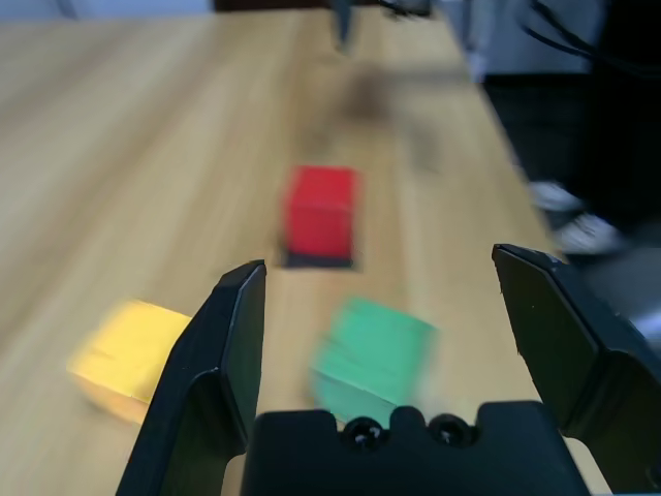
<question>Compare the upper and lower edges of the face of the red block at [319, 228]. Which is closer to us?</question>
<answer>the upper edge</answer>
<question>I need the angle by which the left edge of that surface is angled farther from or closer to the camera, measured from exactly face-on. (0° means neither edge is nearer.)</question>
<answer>farther from the camera by 9°</answer>
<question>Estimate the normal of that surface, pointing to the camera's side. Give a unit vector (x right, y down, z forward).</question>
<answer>[-0.11, 0.63, -0.77]</answer>
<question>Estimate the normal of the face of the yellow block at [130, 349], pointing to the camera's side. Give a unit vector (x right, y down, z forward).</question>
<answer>[-0.04, -0.71, -0.71]</answer>
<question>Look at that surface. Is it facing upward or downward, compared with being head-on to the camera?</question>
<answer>upward</answer>
